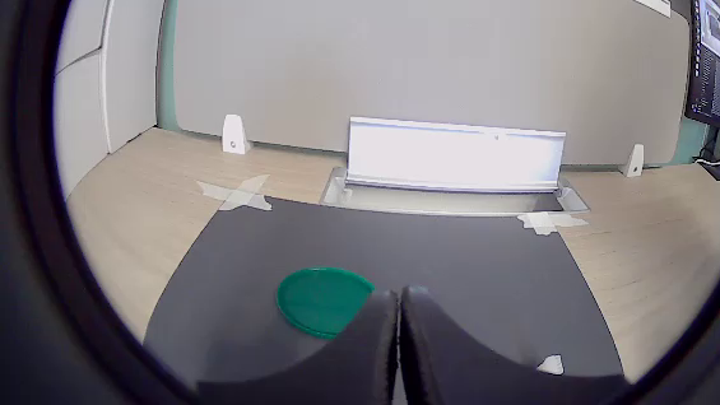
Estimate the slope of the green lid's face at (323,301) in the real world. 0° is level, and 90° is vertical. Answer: 1 degree
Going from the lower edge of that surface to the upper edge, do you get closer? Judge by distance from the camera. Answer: No
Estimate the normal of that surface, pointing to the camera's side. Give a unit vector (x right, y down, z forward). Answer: x=0.04, y=-0.84, z=-0.53
